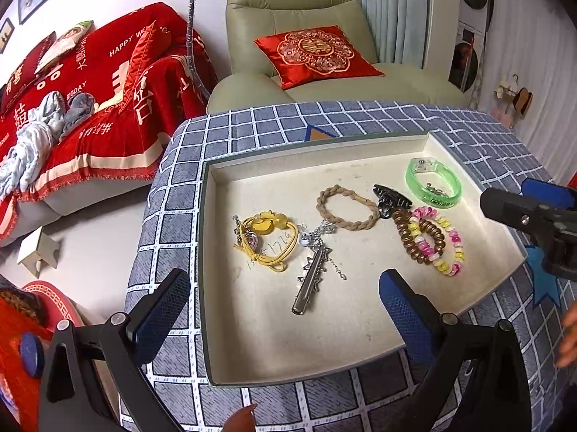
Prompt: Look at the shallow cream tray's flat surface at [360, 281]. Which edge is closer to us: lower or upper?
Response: lower

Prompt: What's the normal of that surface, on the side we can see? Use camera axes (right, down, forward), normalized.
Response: (-0.05, -0.61, -0.79)

